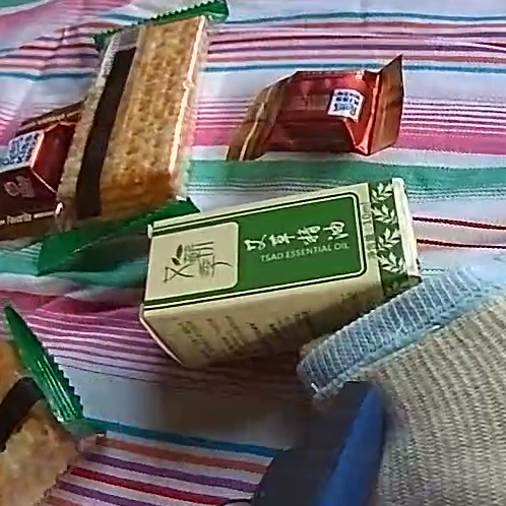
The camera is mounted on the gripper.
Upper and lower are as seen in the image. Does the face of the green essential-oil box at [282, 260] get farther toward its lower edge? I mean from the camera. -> no
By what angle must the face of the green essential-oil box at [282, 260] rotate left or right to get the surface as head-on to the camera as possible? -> turn it 17 deg right
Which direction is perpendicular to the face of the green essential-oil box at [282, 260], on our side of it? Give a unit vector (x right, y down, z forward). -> x=-0.29, y=-0.54, z=-0.79
